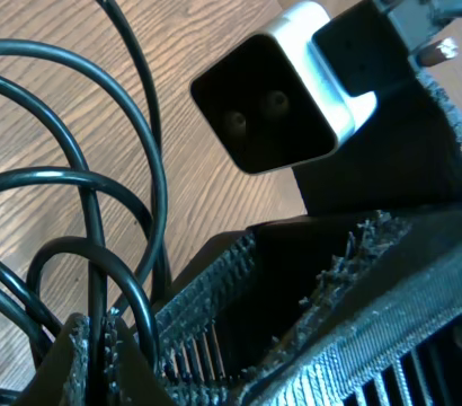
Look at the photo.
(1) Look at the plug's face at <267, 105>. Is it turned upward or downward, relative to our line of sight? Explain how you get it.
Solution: Normal (right, down, forward): [-0.58, 0.54, -0.61]
Result: Down.
